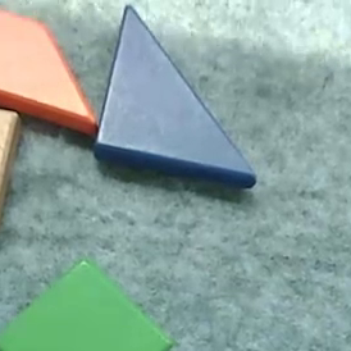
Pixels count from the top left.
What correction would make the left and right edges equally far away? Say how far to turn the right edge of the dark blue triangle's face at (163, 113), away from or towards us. Turn it 5 deg towards us
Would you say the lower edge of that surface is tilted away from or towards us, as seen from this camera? Towards us
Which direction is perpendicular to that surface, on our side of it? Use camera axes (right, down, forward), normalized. (0.10, -0.36, -0.93)
